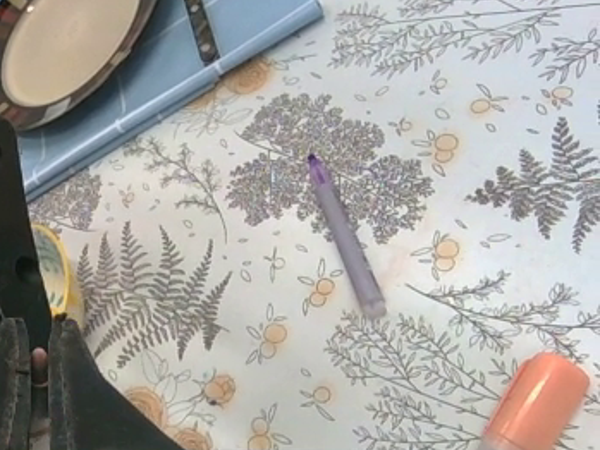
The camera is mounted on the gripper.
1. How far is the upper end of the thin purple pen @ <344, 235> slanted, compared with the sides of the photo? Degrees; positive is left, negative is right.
23
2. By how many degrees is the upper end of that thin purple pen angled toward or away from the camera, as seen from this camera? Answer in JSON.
{"direction": "away", "degrees": 29}
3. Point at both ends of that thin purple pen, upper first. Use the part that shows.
<310, 155> and <378, 317>
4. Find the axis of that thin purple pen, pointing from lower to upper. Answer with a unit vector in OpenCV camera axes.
[-0.30, -0.81, 0.51]
